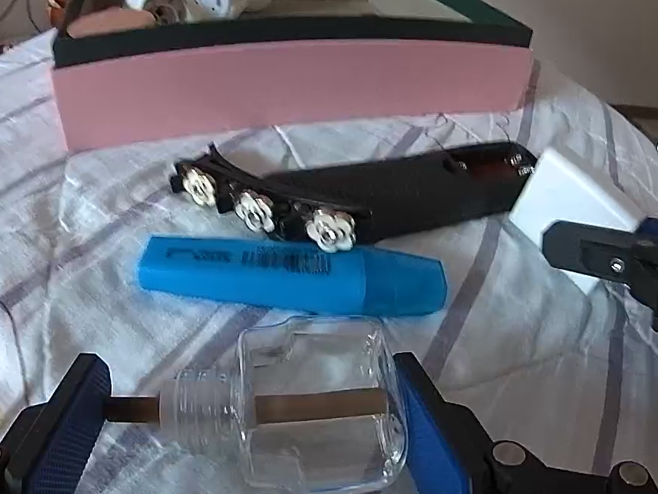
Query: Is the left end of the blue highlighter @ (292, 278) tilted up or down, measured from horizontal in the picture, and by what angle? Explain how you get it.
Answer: Ends: left (137, 261); right (448, 292)
Result: 6 deg up.
